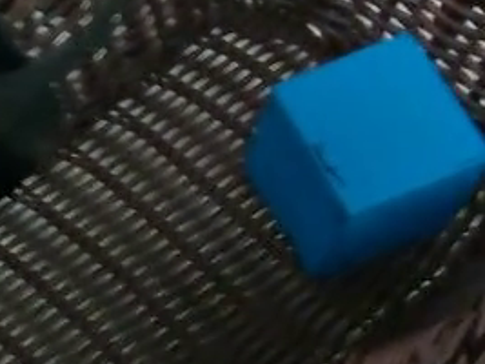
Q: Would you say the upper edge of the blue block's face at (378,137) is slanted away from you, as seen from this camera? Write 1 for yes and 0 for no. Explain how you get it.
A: Normal (right, down, forward): [0.10, -0.39, -0.92]
Result: 1
